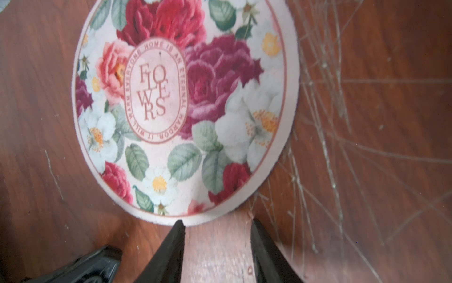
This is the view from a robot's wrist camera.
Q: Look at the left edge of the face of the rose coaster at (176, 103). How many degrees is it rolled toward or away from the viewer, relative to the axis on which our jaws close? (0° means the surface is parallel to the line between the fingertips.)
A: 18° away
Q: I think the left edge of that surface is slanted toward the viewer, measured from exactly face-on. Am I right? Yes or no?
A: no
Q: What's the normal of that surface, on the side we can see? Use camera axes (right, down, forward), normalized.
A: x=-0.28, y=0.07, z=-0.96
